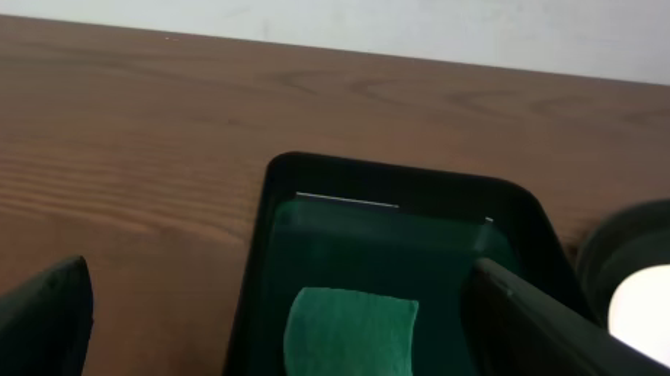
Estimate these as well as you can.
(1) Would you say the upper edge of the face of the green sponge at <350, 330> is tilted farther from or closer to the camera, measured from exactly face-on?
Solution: Farther from the camera
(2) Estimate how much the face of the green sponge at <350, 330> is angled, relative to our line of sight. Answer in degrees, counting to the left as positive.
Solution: -11
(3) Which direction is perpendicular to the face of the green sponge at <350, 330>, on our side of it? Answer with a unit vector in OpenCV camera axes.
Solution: x=0.14, y=-0.70, z=-0.70
